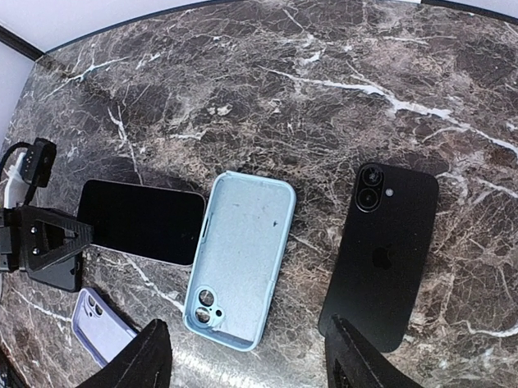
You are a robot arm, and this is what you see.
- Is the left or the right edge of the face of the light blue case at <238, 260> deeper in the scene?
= Left
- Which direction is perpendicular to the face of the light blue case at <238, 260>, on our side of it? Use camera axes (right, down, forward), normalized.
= (-0.31, -0.19, -0.93)
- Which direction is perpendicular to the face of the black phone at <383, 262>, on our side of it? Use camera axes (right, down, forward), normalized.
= (-0.32, -0.18, -0.93)
